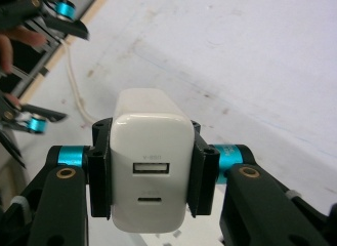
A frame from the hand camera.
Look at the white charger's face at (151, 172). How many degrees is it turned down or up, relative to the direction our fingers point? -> 1 degree up
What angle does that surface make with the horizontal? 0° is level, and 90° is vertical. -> 53 degrees
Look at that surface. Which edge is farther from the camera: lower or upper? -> lower
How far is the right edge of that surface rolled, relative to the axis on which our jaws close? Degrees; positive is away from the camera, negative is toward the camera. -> -1
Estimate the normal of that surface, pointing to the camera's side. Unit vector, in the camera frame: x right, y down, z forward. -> x=0.18, y=0.28, z=-0.94
